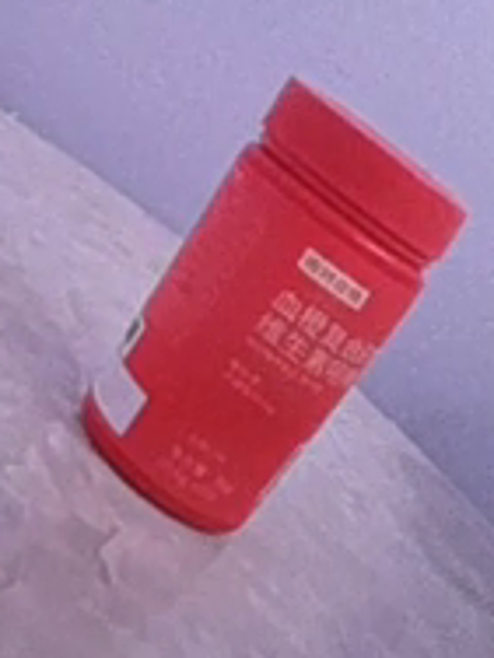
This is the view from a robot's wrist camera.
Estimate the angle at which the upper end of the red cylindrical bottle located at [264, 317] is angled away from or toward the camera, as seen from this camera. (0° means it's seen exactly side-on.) 11 degrees toward
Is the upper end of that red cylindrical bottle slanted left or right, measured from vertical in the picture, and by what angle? 34 degrees right
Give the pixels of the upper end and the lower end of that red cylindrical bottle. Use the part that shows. [379, 137] and [142, 493]
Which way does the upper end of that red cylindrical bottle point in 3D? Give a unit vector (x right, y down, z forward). x=0.57, y=-0.79, z=-0.20
